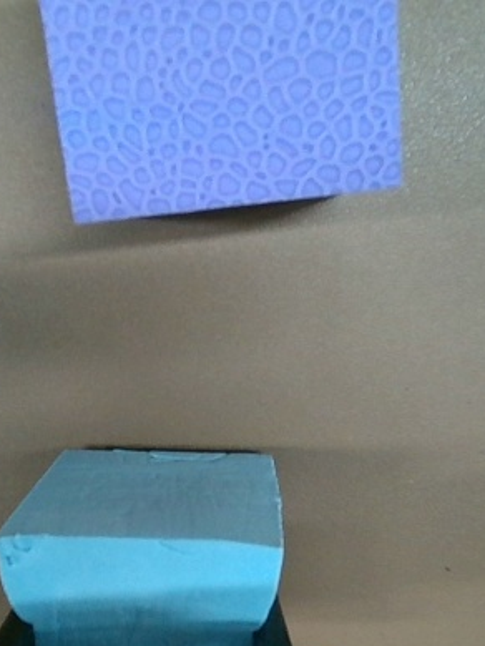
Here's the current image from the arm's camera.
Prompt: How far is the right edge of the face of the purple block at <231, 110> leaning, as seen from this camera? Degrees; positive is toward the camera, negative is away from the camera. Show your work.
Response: Normal (right, down, forward): (0.07, 0.19, -0.98)
Result: -3

